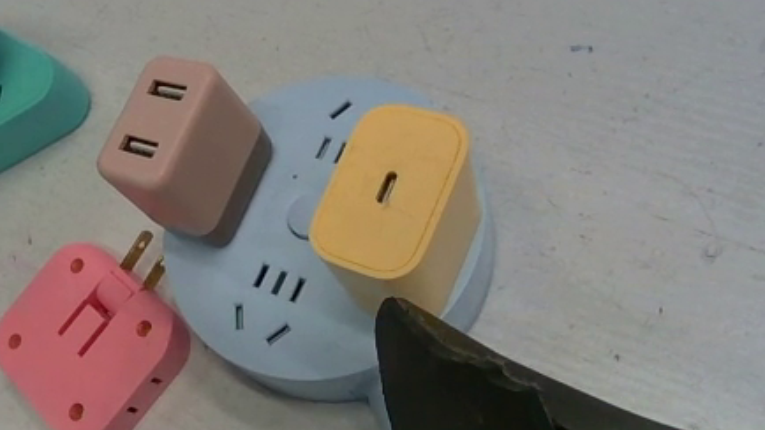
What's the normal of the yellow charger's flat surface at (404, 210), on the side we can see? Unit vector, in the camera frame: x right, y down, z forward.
[-0.19, -0.39, -0.90]
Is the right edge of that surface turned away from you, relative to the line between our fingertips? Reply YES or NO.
NO
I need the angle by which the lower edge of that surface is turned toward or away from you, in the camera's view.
24 deg toward.
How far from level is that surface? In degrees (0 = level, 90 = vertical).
1 deg.
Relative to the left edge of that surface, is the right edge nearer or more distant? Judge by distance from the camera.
Nearer.
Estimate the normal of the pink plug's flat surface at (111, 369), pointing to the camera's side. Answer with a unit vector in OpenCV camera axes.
[-0.17, -0.41, -0.90]
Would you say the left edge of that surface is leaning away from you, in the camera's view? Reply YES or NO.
YES
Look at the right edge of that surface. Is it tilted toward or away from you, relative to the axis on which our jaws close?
Toward.
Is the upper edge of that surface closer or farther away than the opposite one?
Farther away.
